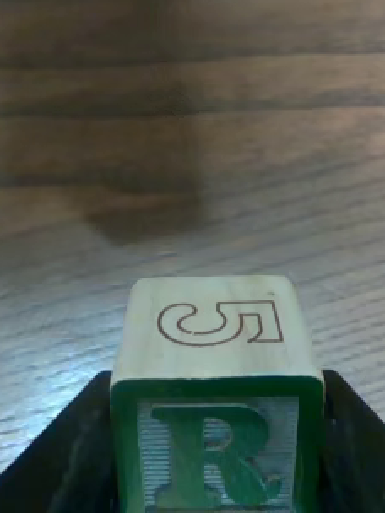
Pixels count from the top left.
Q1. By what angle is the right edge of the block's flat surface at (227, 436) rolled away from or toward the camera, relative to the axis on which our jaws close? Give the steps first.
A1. Normal (right, down, forward): x=-0.03, y=0.26, z=-0.97
Line between the fingertips: x=1.00, y=0.01, z=-0.03
Result: 0°

